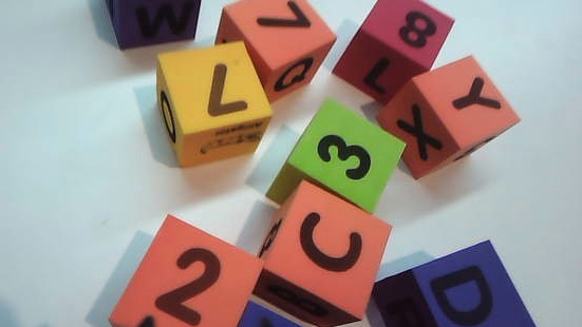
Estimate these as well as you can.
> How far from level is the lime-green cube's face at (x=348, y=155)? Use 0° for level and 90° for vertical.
1 degree.
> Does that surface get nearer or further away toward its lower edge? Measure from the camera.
Nearer.
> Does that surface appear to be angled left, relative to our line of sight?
No.
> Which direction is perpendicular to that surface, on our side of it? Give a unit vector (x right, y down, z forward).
x=0.28, y=-0.39, z=-0.88
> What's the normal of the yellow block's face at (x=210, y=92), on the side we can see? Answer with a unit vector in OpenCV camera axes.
x=0.27, y=-0.39, z=-0.88
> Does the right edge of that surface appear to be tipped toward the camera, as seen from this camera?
No.
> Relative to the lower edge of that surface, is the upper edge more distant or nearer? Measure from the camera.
More distant.
